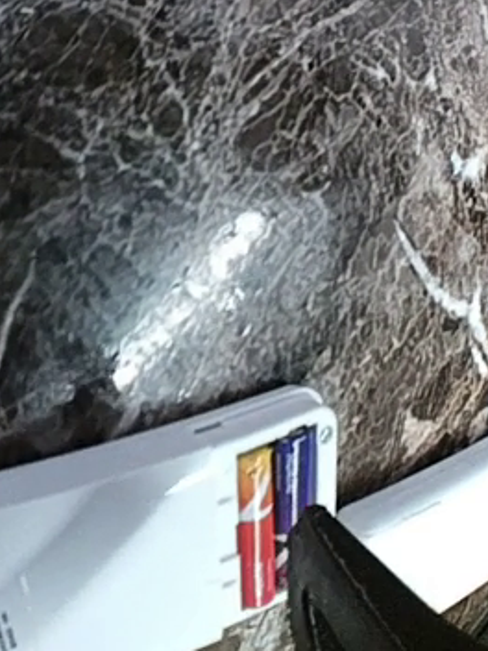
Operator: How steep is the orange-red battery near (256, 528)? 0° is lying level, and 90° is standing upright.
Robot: 1 degree
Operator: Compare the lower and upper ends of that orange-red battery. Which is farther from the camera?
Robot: The lower end
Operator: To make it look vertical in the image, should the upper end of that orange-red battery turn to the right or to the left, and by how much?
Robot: Turn it 1 degree to the right
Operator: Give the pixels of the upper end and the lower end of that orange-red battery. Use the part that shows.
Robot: (253, 448) and (256, 607)
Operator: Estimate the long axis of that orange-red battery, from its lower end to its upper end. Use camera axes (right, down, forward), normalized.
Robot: x=-0.08, y=-0.96, z=-0.28
